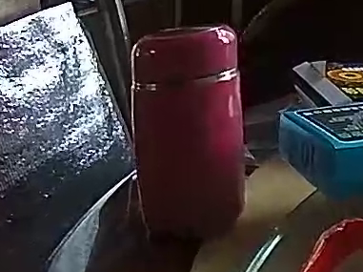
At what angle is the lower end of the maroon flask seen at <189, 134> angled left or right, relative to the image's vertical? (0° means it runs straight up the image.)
6° right
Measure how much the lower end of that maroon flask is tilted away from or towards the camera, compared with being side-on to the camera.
14° away
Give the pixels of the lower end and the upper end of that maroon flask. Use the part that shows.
<203, 241> and <180, 27>
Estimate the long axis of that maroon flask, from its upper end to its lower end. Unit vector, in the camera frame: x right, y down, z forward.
x=0.16, y=0.96, z=0.23
